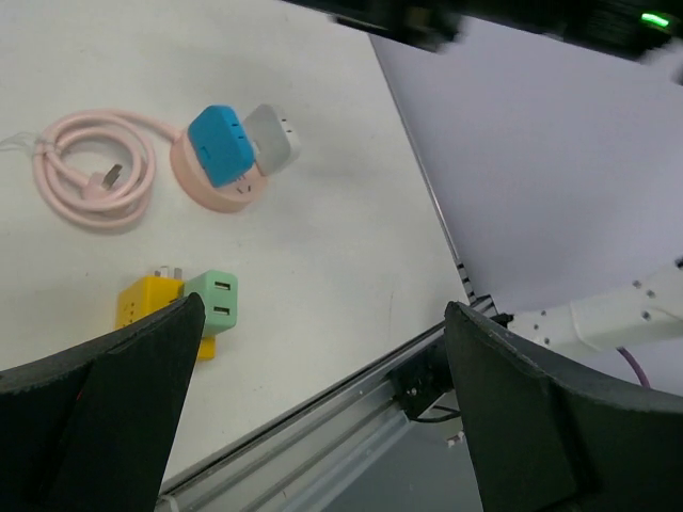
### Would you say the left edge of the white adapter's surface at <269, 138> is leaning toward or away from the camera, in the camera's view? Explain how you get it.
Normal (right, down, forward): x=-0.60, y=0.30, z=-0.74
Result: Away.

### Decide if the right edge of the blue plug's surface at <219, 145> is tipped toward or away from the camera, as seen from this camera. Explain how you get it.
Normal (right, down, forward): x=-0.51, y=0.29, z=-0.81
Result: Toward.

